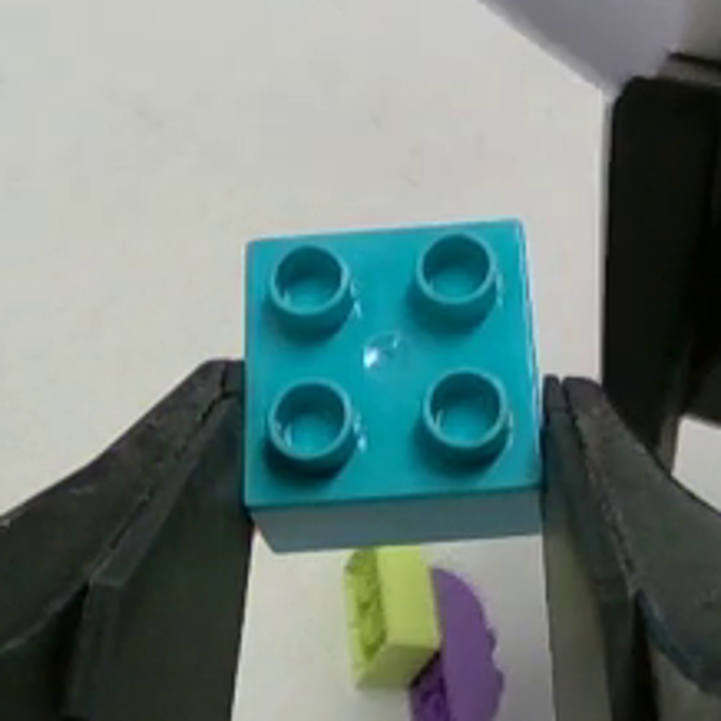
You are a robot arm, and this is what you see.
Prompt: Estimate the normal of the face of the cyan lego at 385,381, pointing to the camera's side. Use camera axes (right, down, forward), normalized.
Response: x=-0.12, y=-0.41, z=-0.91

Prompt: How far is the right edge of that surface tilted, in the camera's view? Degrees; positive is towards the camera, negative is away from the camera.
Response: 6

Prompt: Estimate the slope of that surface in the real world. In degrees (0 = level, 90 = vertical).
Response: 32°

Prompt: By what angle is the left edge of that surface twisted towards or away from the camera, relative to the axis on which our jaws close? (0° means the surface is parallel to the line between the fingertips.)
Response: 3° away

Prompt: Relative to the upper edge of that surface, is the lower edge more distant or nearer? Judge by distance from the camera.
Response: Nearer

